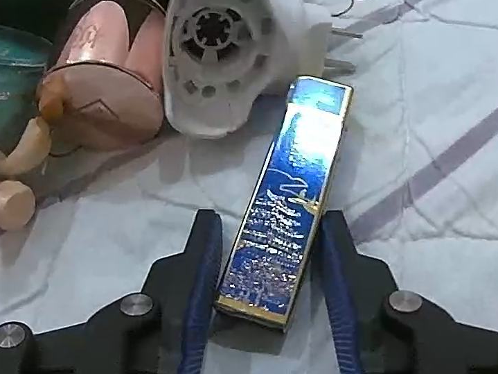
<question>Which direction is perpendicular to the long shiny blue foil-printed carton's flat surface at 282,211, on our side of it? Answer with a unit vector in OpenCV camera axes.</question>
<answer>[-0.07, -0.39, -0.92]</answer>
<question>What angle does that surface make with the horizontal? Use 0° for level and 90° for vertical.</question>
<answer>8°</answer>
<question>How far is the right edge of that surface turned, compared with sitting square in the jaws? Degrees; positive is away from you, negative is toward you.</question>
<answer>-2</answer>
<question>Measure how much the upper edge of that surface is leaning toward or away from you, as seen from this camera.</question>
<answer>19° away from me</answer>
